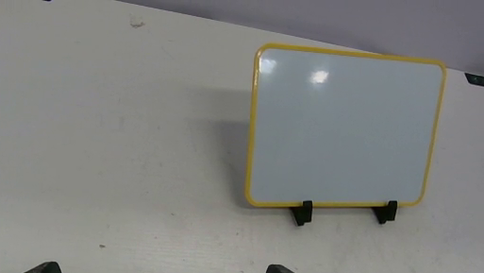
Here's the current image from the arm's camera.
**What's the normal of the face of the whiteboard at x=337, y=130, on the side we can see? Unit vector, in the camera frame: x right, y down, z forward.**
(0.36, 0.01, -0.93)

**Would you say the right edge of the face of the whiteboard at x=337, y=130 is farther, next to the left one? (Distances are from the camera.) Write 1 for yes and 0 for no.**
1

